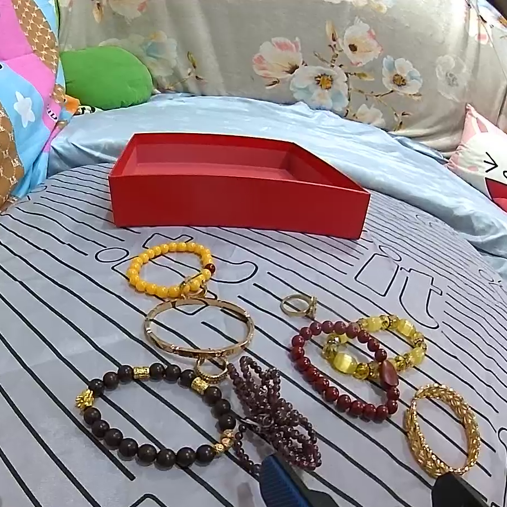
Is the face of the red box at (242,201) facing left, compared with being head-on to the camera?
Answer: nope
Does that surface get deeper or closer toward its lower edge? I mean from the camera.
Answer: deeper
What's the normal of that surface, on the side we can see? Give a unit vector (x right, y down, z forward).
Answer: x=0.18, y=0.51, z=-0.84
